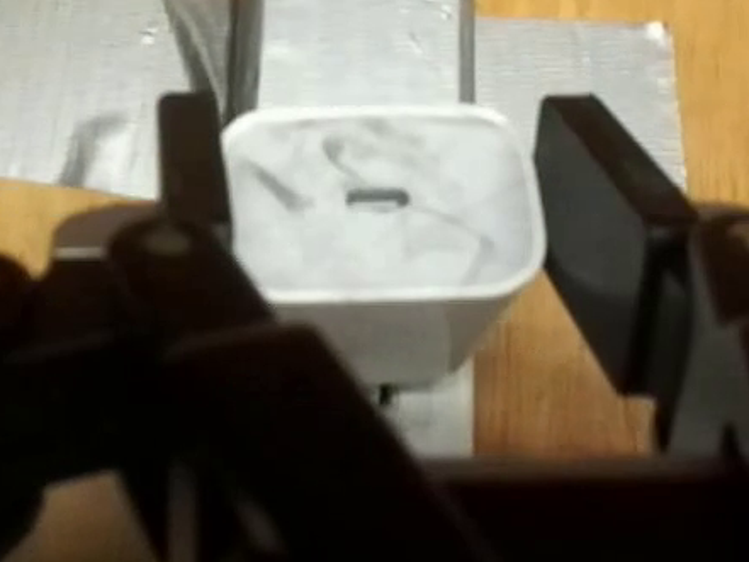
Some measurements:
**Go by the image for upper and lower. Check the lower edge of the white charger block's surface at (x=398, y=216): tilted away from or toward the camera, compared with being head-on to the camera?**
Toward the camera

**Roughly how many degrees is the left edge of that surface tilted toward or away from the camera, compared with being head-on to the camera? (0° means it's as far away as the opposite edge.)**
4° toward the camera

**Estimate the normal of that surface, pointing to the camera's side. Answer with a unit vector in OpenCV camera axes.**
(0.05, -0.33, -0.94)

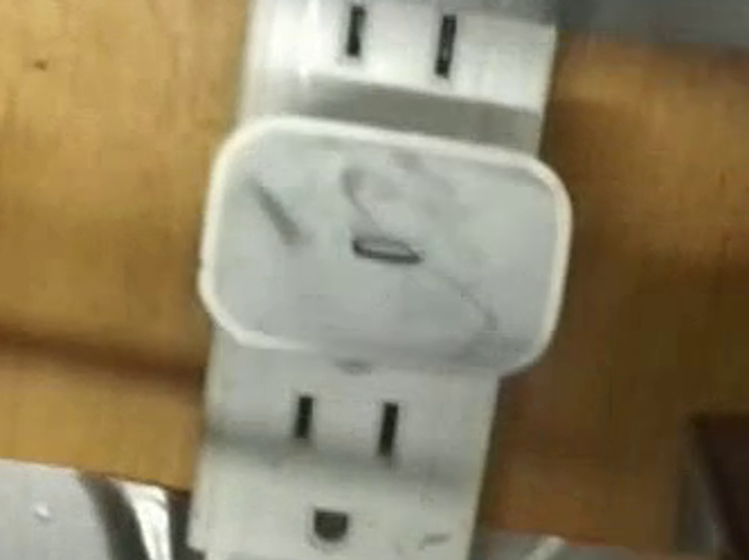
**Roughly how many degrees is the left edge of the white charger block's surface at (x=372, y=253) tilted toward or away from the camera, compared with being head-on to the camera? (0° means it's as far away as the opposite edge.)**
1° toward the camera

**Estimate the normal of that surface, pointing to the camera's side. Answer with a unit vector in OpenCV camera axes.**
(0.02, 0.06, -1.00)

